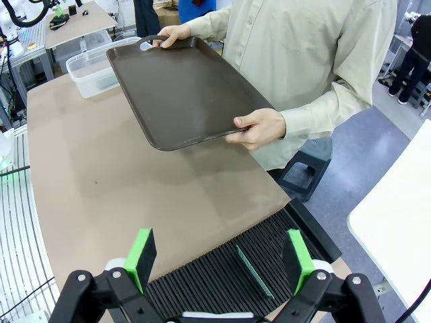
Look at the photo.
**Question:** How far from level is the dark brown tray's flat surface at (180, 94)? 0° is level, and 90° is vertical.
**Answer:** 7°

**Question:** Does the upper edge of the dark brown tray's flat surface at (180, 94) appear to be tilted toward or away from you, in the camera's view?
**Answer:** away from me

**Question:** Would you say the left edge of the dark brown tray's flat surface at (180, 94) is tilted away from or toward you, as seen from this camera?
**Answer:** toward me

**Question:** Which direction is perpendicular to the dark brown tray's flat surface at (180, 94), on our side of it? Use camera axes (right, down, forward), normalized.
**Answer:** (0.21, -0.59, -0.78)

